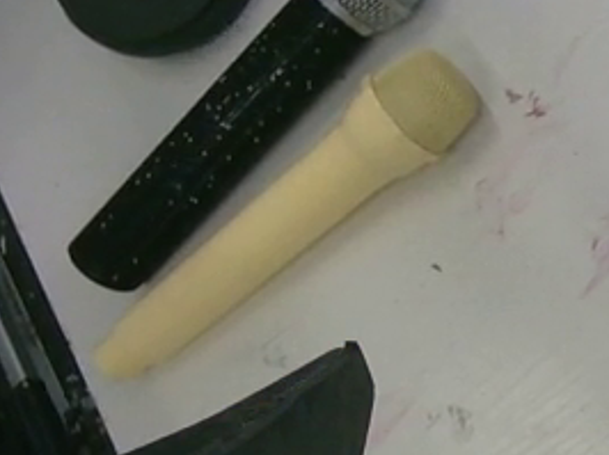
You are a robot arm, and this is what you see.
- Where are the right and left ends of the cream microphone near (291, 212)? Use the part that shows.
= (458, 69) and (105, 373)
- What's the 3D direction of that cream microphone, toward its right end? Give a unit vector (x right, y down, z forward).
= [0.65, -0.59, -0.48]
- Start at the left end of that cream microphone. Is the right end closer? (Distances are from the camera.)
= yep
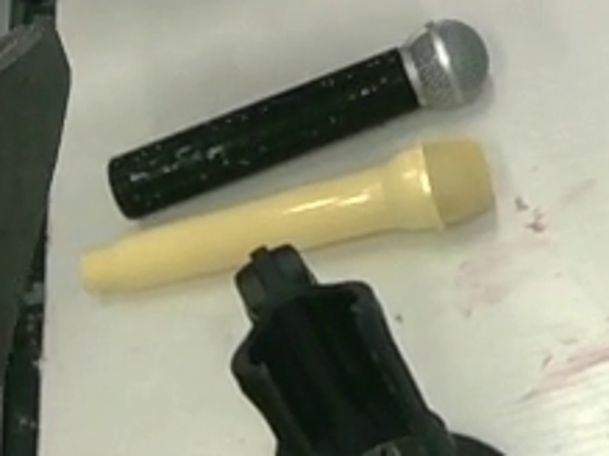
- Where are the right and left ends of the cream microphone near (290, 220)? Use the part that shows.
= (488, 170) and (80, 272)
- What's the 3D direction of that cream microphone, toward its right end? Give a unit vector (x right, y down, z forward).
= [0.93, -0.22, -0.28]
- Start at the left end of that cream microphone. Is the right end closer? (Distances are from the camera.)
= yep
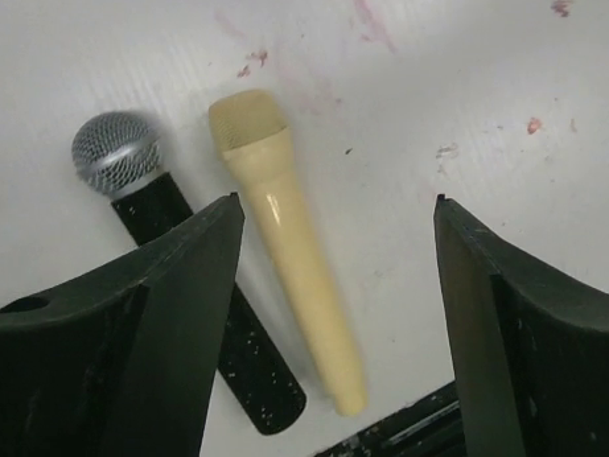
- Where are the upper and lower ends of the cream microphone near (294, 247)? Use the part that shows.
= (235, 94) and (360, 412)
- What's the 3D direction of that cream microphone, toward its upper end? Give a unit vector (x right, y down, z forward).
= [-0.34, -0.87, -0.35]
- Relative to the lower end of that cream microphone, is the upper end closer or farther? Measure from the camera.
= closer
